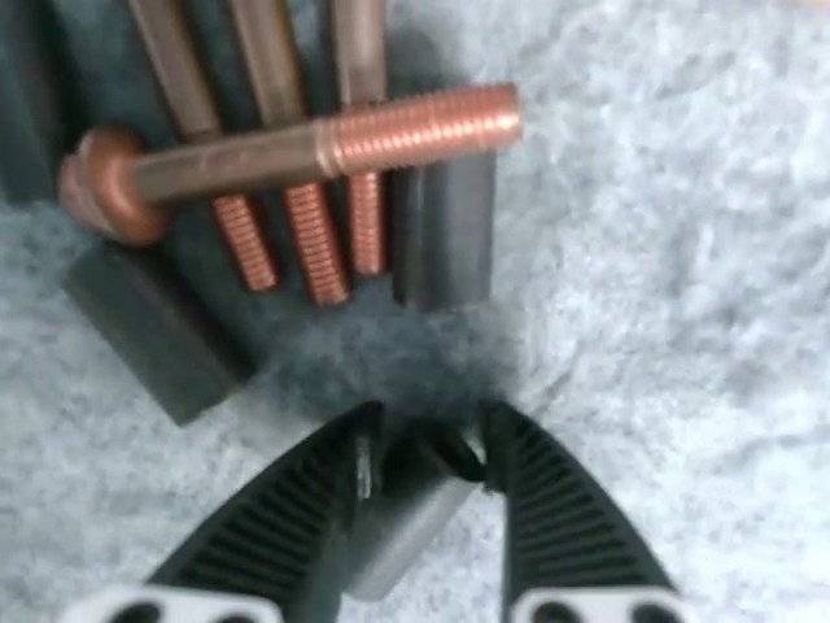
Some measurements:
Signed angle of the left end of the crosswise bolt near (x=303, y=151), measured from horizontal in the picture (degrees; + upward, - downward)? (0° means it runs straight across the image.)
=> -11
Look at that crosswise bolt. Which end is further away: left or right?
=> The left end.
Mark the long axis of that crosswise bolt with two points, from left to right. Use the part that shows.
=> (x=61, y=199) and (x=519, y=108)
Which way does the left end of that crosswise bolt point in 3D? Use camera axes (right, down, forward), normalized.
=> (-0.97, 0.14, 0.20)
